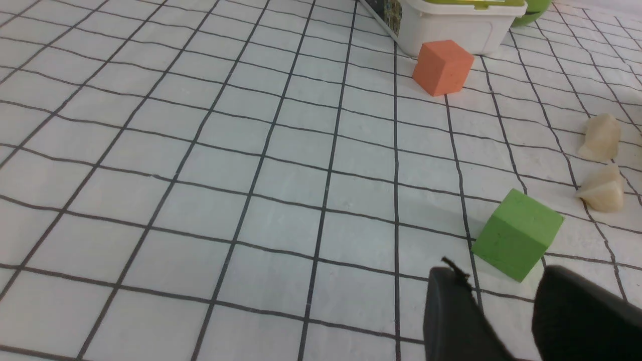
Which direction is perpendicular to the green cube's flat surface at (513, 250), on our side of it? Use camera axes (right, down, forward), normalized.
(-0.59, 0.41, -0.70)
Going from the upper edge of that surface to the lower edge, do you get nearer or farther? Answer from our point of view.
farther
